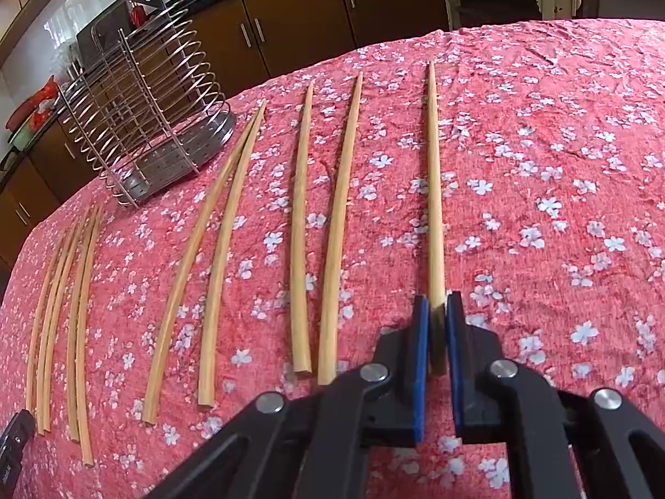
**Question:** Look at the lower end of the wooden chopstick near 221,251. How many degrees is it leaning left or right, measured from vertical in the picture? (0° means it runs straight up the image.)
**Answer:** Left by 11°.

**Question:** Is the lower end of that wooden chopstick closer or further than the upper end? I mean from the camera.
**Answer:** Closer.

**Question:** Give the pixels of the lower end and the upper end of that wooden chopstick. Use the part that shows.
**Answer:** 206,406 and 264,102

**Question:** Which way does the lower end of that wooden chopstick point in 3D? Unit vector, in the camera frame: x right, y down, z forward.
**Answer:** (0.04, 0.77, -0.63)

